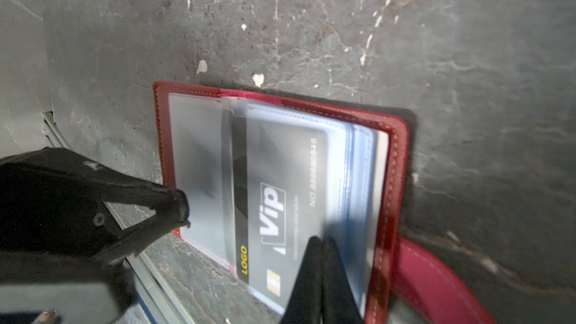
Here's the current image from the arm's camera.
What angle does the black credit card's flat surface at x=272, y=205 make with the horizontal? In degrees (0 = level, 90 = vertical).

3°

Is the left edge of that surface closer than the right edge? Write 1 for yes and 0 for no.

0

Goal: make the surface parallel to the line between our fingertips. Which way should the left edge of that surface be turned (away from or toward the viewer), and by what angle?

Turn it toward the viewer by 31°

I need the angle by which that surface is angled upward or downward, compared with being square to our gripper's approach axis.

Upward by 18°

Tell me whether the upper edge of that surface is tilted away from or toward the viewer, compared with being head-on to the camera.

Toward the viewer

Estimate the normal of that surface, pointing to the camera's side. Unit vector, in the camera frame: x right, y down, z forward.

x=-0.63, y=0.28, z=-0.73

